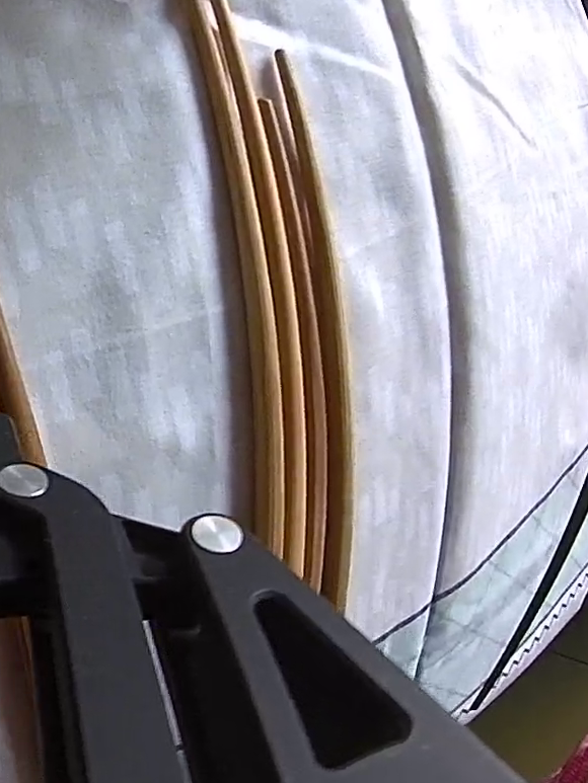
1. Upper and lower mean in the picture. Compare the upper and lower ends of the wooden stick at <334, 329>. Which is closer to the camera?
Upper
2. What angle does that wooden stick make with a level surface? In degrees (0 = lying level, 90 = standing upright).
0°
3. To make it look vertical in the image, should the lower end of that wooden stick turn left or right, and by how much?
Turn it left by 5°
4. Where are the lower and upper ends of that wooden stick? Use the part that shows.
<330, 612> and <279, 50>
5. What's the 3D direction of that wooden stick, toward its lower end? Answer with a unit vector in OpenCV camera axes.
[0.10, 0.97, 0.22]
